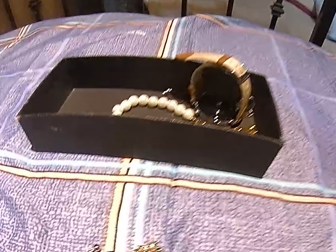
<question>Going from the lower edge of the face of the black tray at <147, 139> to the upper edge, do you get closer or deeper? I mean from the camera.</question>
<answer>Closer.</answer>
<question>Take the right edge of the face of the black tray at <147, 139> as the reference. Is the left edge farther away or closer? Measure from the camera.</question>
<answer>Farther away.</answer>
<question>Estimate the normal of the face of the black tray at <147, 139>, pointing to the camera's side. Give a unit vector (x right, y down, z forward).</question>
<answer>x=-0.13, y=0.63, z=-0.77</answer>
